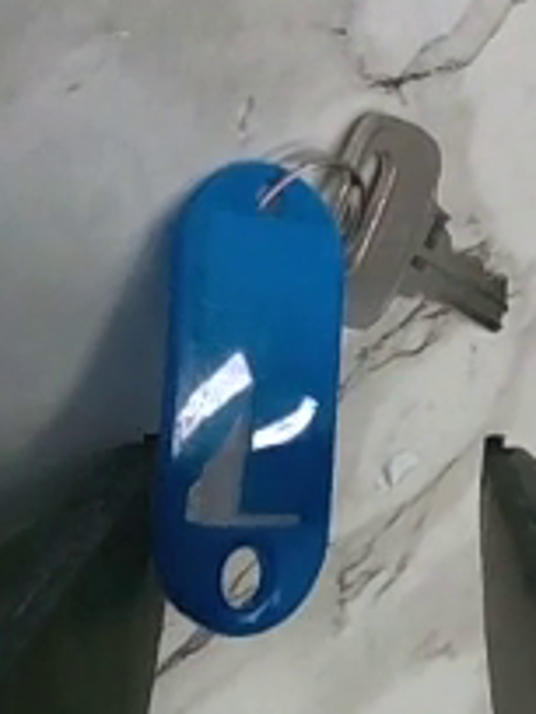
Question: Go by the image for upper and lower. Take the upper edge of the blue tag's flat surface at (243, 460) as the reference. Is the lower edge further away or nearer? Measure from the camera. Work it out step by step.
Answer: Normal (right, down, forward): [0.55, 0.12, -0.83]
Result: Further away.

